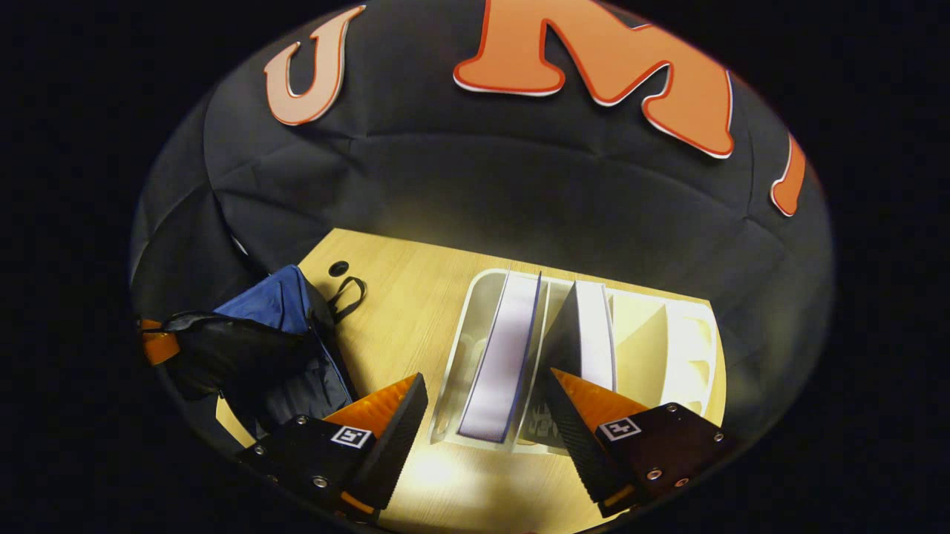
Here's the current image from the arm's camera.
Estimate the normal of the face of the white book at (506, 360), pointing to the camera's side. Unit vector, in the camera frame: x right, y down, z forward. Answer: [0.05, -0.69, -0.72]
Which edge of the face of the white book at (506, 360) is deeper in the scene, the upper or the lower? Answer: upper
